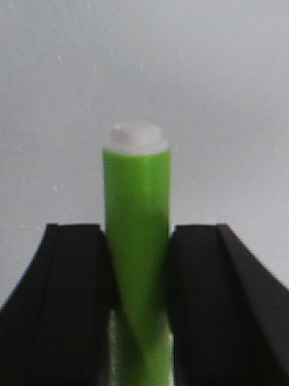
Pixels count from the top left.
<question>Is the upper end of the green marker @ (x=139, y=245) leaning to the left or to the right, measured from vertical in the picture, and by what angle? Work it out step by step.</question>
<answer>Ends: upper (x=134, y=122); lower (x=144, y=385)
Result: 2° to the left</answer>
